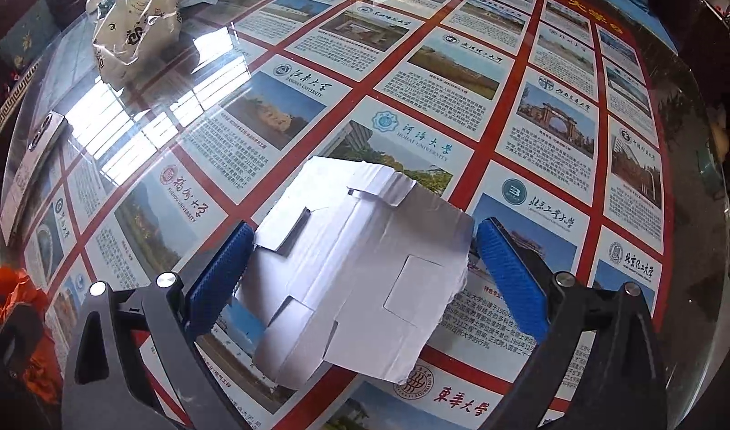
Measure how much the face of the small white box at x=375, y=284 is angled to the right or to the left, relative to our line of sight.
21° right.

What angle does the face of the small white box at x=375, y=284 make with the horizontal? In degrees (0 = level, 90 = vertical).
24°.

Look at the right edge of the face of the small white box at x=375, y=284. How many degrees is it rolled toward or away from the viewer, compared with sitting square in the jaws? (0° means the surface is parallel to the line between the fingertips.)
18° away.

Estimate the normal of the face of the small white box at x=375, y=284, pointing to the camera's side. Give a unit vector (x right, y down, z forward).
(0.31, -0.10, -0.94)

